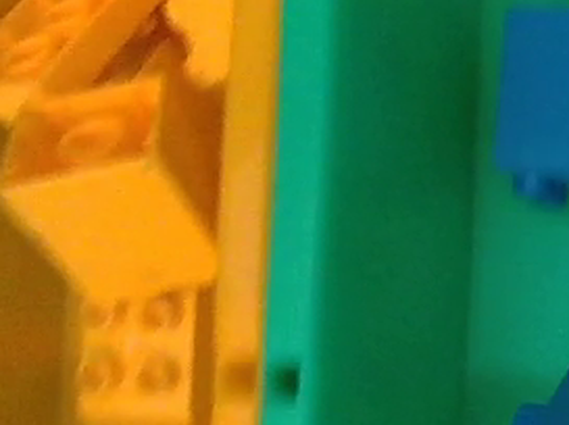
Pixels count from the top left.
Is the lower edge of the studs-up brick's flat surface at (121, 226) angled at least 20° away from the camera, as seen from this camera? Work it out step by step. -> Normal (right, down, forward): (-0.02, 0.67, -0.74)
Result: Yes.
